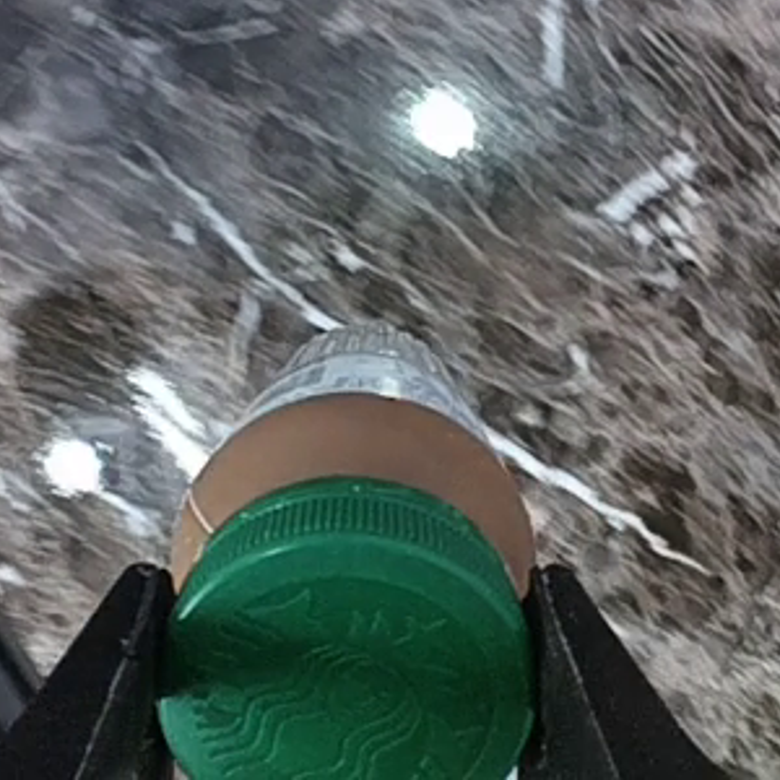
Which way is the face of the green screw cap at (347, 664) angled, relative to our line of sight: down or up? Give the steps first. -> Normal (right, down, forward): [-0.01, 0.15, -0.99]
Result: Down.
